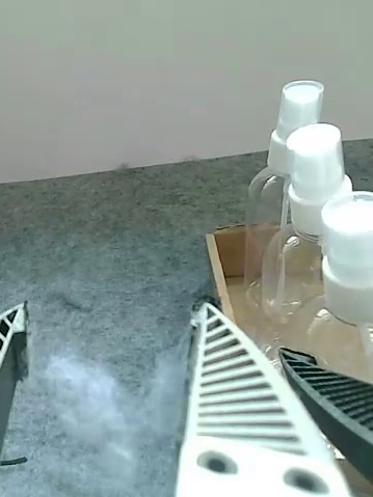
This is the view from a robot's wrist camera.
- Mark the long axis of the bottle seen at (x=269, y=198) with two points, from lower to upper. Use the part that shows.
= (x=242, y=308) and (x=298, y=79)
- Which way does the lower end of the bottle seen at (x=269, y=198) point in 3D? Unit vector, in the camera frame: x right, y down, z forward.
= (-0.06, 0.68, 0.73)
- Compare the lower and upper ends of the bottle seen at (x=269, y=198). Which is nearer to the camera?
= the upper end
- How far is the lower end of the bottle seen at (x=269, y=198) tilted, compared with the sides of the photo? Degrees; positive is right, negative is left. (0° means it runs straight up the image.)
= -14
